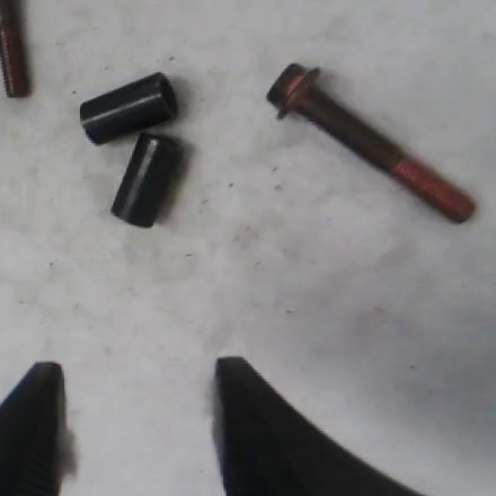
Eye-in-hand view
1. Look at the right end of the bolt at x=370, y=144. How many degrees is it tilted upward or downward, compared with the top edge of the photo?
down by 35 deg
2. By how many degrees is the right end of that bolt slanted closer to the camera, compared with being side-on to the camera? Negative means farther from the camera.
-7
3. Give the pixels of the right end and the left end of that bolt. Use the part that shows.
x=471, y=215 and x=277, y=79
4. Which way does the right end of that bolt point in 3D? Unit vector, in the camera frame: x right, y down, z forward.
x=0.79, y=0.61, z=0.07
